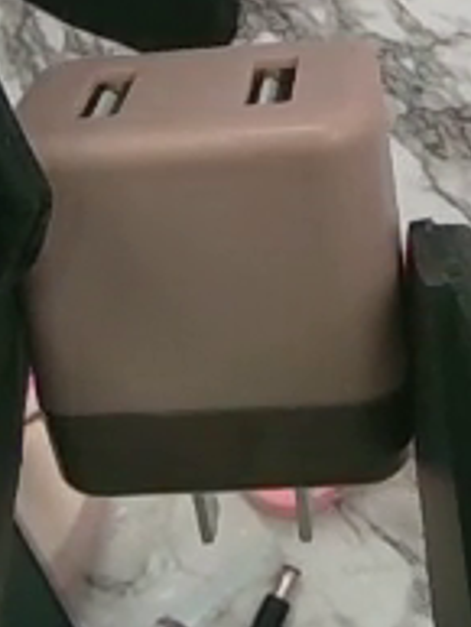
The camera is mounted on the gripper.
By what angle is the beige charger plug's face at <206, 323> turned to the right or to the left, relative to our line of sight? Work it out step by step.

Normal (right, down, forward): (-0.09, 0.51, -0.85)
Result: 7 degrees to the left

